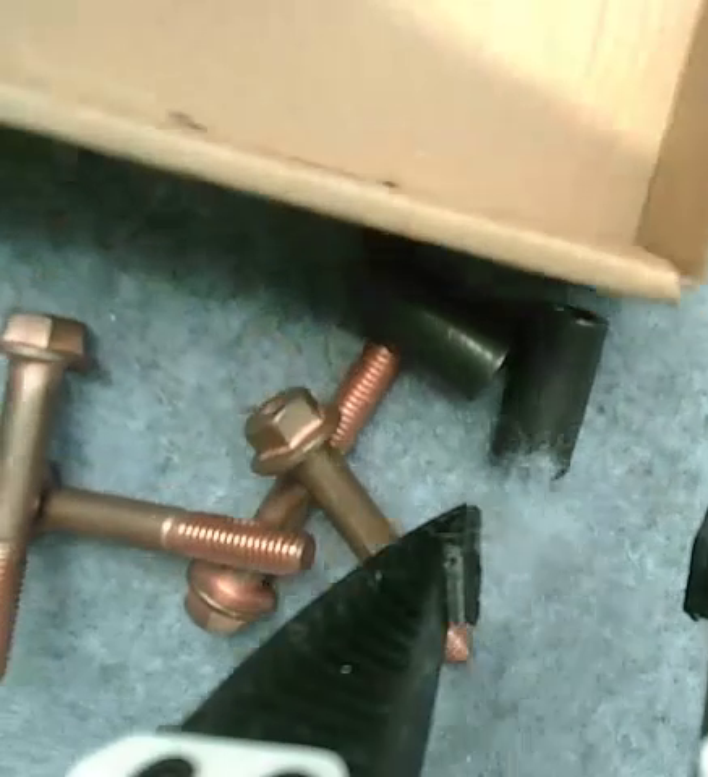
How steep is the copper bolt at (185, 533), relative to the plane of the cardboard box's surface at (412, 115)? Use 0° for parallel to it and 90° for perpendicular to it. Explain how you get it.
Ends: right (313, 559); left (43, 502)
Axis, left to right (right, down, forward): (0.93, 0.19, -0.31)
Other normal: (-0.20, 0.20, -0.96)
Result: 8°
